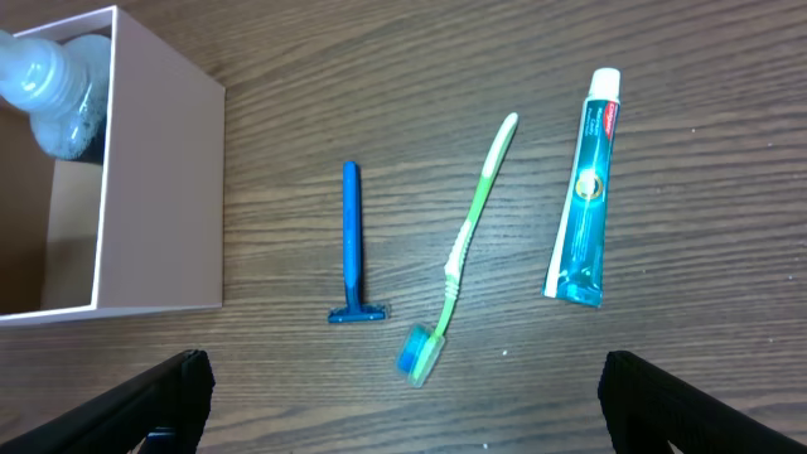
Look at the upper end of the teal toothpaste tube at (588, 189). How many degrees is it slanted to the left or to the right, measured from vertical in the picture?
9 degrees to the right

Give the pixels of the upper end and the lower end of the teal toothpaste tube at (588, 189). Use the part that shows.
(606, 68) and (570, 301)

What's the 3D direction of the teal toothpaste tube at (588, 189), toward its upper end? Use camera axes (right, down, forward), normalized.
[0.18, -0.98, 0.07]

